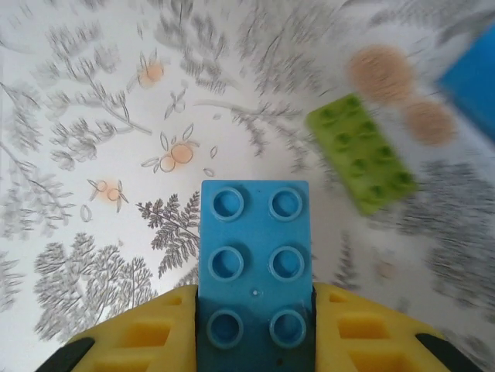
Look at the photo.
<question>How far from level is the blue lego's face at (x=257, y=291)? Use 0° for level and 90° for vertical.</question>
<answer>4 degrees.</answer>
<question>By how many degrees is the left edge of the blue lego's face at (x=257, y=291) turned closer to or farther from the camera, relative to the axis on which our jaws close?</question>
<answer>0 degrees.</answer>
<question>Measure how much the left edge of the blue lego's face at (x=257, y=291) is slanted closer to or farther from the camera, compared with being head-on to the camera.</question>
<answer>Closer by 2 degrees.</answer>
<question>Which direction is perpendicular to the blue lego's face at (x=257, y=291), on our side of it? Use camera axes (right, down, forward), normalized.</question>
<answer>(-0.01, -0.20, -0.98)</answer>
